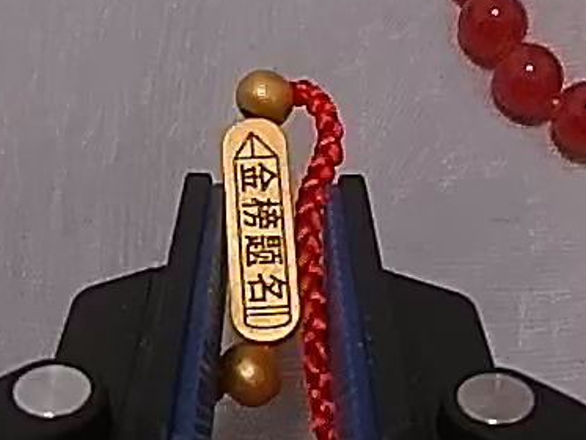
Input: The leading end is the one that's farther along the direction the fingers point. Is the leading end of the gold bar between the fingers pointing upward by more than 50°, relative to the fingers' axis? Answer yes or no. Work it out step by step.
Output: Ends: upper (260, 118); lower (258, 343)
Axis, lower to upper (right, down, forward): [-0.01, -0.85, 0.53]
Fingers: [-0.01, -0.49, 0.87]
Result: No
